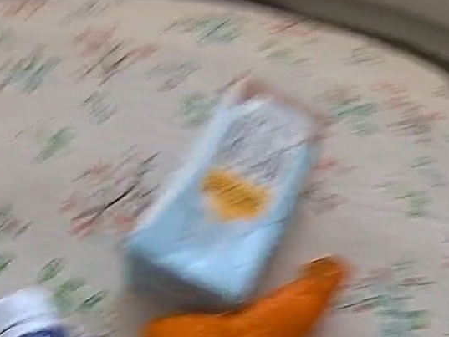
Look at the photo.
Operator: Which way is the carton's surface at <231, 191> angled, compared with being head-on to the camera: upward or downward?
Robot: Upward
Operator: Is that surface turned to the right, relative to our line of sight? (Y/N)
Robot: Y
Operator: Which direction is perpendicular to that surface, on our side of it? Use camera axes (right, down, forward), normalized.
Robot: (0.26, -0.56, -0.79)
